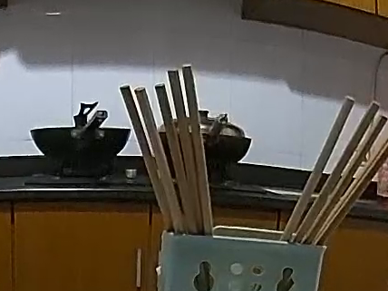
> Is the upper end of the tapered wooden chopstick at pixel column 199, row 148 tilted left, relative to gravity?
Yes.
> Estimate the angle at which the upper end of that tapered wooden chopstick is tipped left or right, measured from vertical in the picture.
Left by 8 degrees.
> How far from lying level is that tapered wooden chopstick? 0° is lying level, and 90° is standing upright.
69 degrees.
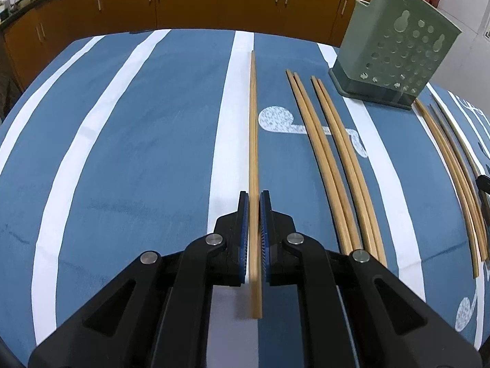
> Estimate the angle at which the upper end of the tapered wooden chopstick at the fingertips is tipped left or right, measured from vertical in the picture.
Left by 1 degree.
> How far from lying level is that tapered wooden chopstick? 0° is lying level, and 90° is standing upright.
0 degrees.
